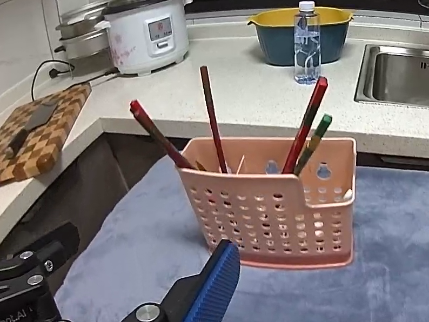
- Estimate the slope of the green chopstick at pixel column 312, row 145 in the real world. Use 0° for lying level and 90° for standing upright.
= 58°
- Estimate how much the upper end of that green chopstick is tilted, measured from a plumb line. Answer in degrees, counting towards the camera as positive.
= 25
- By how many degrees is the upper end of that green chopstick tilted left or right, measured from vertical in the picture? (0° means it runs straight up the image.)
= 31° right
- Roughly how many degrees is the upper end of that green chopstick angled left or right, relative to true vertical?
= 22° right
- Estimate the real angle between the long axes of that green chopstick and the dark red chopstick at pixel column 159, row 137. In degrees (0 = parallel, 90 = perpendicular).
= 41°
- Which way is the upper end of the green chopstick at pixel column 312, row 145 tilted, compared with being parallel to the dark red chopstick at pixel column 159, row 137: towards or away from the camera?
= towards the camera
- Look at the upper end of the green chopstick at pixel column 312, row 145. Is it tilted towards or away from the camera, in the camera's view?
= towards the camera
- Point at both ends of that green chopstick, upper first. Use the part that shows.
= column 330, row 115 and column 294, row 174
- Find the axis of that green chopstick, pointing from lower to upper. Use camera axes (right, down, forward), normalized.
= (0.08, -0.50, -0.86)
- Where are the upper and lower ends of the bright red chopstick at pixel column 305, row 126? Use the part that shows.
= column 325, row 77 and column 286, row 174
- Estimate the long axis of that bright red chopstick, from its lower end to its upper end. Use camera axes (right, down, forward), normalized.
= (0.13, -0.72, -0.68)
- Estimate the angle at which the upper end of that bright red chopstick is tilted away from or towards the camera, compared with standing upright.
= 8° towards the camera
